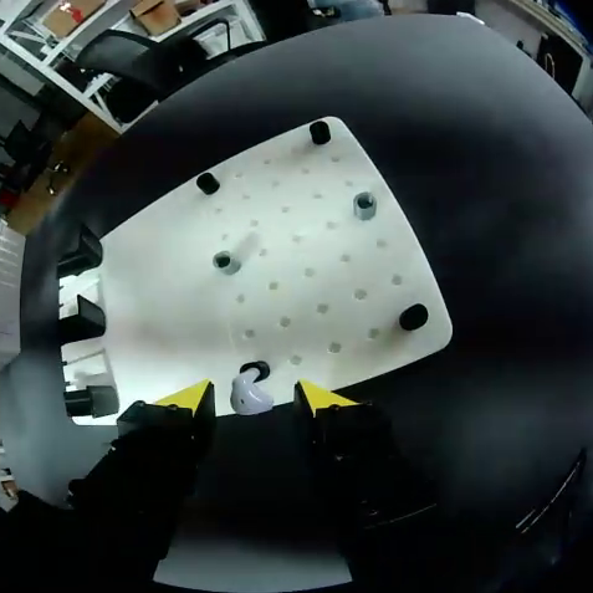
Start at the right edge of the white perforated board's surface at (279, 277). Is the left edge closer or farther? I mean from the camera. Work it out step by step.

Normal (right, down, forward): x=-0.22, y=-0.18, z=-0.96
Result: farther

